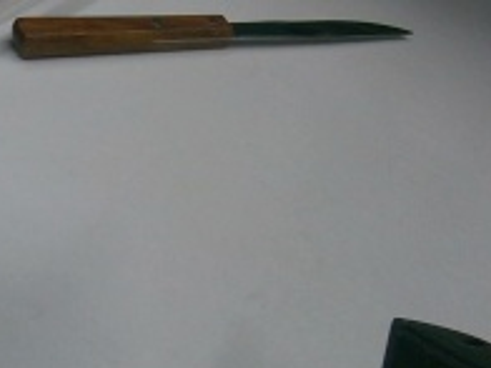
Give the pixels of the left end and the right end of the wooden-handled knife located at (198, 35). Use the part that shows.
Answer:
(13, 41) and (410, 28)
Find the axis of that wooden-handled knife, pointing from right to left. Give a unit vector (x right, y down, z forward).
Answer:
x=-0.77, y=0.09, z=-0.64
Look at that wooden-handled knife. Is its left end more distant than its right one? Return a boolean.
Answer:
false
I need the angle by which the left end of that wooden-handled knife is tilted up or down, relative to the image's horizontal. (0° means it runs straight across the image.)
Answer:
2° down
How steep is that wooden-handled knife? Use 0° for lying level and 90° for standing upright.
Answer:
2°
